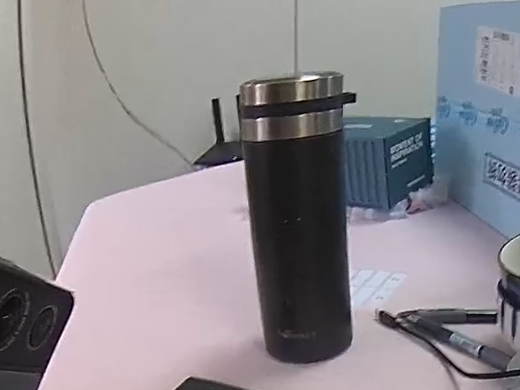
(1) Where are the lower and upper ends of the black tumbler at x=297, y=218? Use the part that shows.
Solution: x=313, y=363 and x=288, y=74
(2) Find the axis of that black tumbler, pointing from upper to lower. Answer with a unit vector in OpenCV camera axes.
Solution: (0.13, 0.97, 0.22)
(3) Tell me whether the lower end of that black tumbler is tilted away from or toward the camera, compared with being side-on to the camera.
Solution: Away from the camera
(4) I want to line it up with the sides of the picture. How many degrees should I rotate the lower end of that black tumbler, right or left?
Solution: Turn it 5° left
